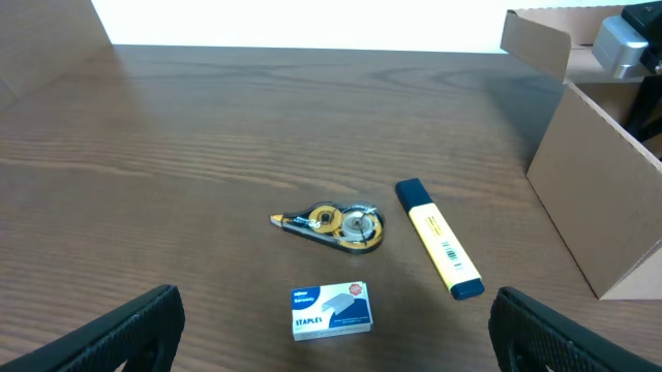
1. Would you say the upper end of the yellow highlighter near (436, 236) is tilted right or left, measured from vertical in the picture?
Left.
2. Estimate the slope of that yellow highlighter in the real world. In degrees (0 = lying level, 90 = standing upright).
1 deg.
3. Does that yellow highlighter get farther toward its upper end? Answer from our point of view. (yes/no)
Yes.
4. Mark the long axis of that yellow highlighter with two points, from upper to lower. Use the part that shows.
(404, 179) and (471, 298)
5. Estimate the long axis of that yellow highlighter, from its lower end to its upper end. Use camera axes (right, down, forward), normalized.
[-0.22, -0.67, 0.70]
